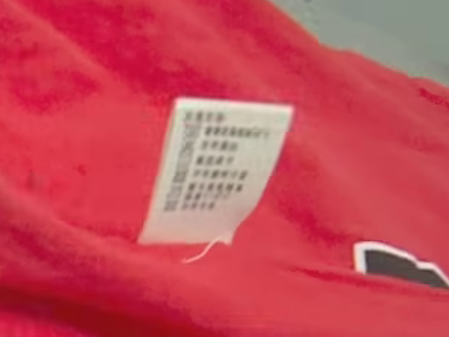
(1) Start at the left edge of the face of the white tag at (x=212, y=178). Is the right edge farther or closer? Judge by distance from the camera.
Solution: Farther.
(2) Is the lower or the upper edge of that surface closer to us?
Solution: Upper.
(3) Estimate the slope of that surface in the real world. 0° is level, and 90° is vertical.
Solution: 83 degrees.
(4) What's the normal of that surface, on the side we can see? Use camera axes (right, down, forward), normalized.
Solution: (0.33, 0.68, -0.65)
